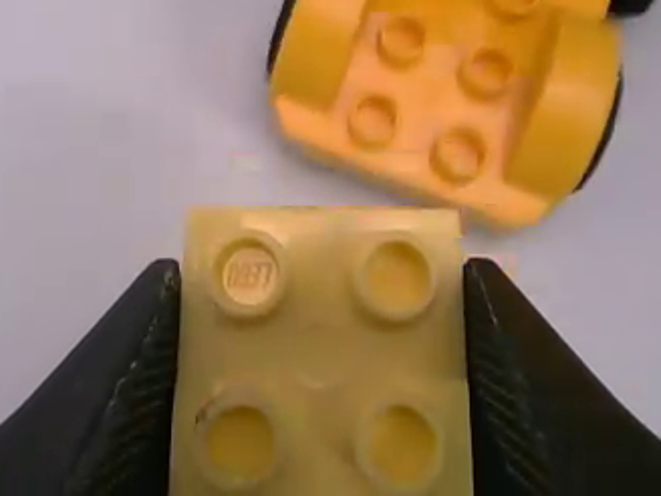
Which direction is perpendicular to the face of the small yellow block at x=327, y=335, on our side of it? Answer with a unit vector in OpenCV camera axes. [0.01, -0.02, -1.00]
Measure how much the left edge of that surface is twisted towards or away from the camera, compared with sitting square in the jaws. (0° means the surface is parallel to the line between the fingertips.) away from the camera by 1 degree
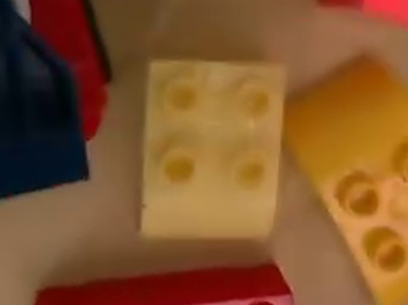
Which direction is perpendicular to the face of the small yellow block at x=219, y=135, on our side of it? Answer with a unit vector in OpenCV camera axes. [0.10, 0.19, -0.98]
